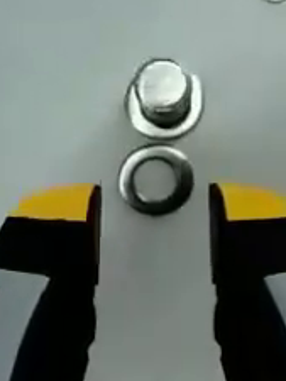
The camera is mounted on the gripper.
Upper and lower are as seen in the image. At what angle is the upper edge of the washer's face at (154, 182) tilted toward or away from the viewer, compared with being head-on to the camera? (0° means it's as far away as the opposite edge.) 6 deg toward
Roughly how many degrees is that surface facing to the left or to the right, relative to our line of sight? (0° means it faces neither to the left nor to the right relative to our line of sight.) 3 deg left
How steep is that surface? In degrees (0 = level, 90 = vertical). 1 deg
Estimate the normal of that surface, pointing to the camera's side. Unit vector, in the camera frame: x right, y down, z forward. x=-0.09, y=0.13, z=-0.99
